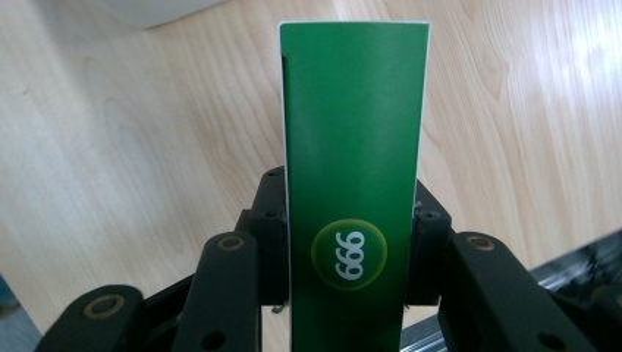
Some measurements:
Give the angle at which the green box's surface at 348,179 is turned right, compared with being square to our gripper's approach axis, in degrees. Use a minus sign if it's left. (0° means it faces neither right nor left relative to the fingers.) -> -2
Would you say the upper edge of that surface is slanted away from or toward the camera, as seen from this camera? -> toward
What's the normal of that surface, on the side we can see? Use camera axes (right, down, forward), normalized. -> x=-0.02, y=0.28, z=-0.96
